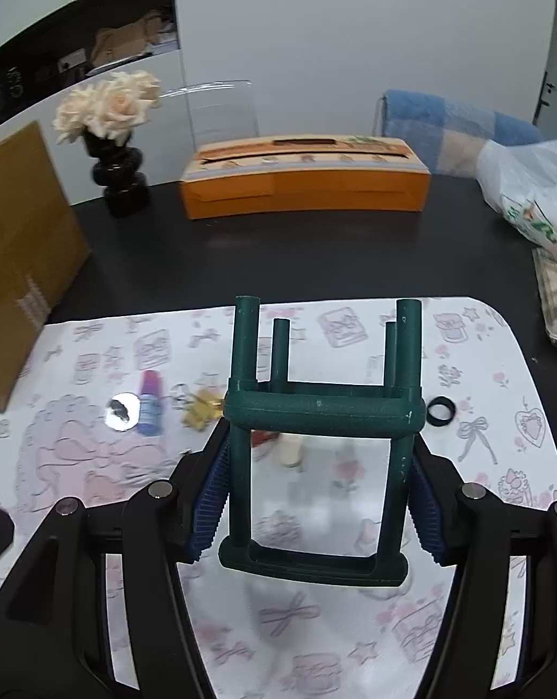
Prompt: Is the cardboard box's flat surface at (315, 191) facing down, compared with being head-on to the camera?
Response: Yes.

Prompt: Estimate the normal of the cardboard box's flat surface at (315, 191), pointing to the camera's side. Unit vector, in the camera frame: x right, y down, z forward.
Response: x=0.01, y=0.79, z=-0.61

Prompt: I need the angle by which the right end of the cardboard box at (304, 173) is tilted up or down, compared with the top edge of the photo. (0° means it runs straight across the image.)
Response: 1° up.

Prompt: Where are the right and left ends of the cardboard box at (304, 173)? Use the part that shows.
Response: (429, 179) and (180, 183)

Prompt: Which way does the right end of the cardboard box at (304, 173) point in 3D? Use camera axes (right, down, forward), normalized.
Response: x=1.00, y=-0.04, z=-0.05

